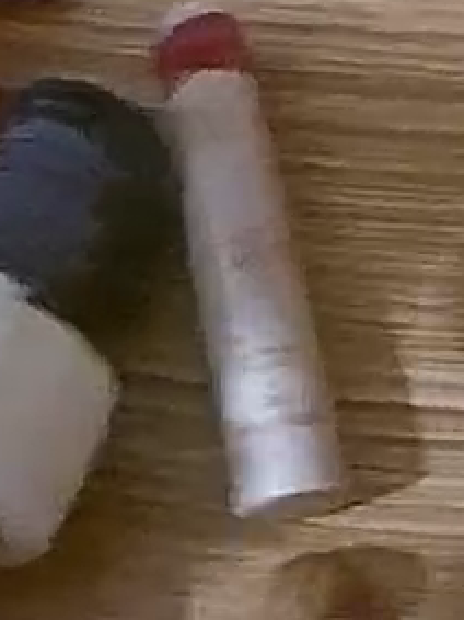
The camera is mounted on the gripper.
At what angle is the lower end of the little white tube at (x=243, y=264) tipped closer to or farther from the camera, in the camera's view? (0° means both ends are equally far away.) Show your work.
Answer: Ends: lower (x=292, y=517); upper (x=194, y=7)
Axis, upper to lower (right, down, forward): [0.16, 0.91, -0.39]
Result: 26 degrees closer to the camera.
